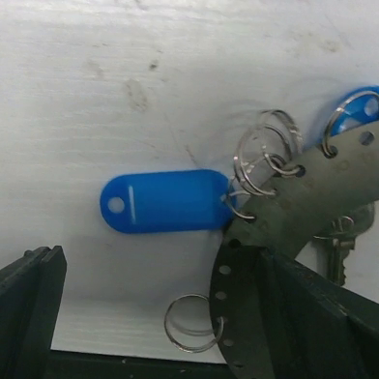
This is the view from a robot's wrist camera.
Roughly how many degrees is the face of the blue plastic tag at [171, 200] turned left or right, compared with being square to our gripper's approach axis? 5° left
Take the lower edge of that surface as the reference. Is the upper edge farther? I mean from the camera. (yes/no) no
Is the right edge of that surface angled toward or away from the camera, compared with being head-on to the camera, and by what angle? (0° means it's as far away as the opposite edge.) 4° toward the camera
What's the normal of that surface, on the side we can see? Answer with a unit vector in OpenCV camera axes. (-0.02, 0.20, -0.98)
